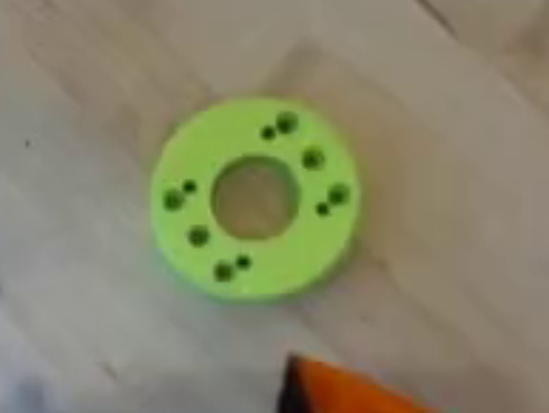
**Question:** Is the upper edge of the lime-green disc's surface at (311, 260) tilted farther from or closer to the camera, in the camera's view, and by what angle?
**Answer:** 5 degrees farther from the camera

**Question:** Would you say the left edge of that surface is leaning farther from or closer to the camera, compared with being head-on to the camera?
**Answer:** closer to the camera

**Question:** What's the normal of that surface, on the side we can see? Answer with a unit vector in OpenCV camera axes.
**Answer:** (0.12, -0.13, -0.98)

